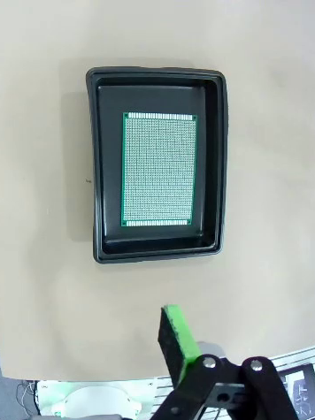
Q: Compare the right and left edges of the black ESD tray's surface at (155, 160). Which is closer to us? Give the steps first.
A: Normal (right, down, forward): x=0.26, y=0.25, z=-0.93
Result: The left edge.
